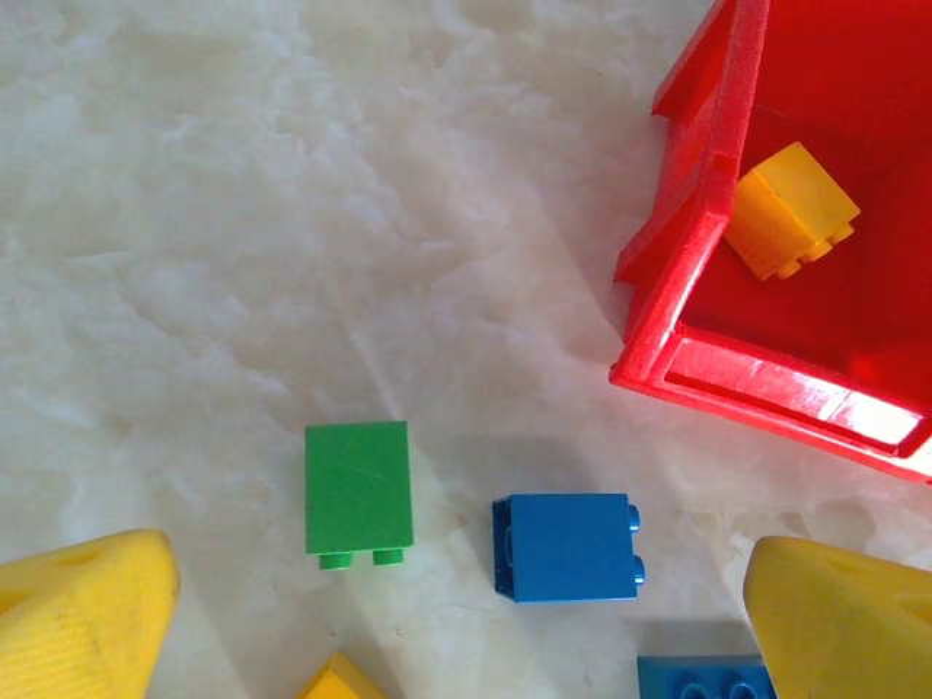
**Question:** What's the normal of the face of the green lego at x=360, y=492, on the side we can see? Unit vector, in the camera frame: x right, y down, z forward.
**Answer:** [0.12, -0.30, -0.94]

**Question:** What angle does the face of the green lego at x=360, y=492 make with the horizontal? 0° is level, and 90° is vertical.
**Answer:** 1°

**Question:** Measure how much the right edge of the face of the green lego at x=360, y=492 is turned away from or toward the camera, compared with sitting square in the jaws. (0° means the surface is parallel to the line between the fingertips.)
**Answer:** 6° away from the camera

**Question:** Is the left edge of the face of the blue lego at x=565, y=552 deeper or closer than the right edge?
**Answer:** closer

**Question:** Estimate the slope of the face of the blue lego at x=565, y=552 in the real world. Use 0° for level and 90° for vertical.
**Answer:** 1°

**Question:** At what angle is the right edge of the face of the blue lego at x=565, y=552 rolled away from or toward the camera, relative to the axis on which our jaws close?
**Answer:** 7° away from the camera

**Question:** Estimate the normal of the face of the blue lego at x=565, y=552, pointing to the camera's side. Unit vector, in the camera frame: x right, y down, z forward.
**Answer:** [0.13, -0.32, -0.94]

